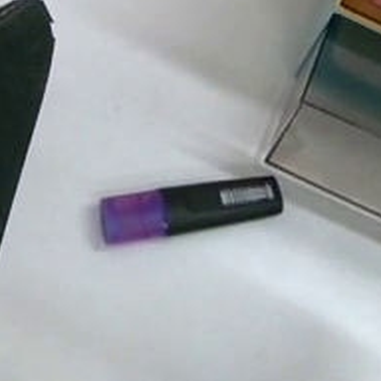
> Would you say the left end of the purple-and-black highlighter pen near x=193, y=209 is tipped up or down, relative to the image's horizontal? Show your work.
Ends: left x=101, y=224; right x=281, y=195
Result: Down
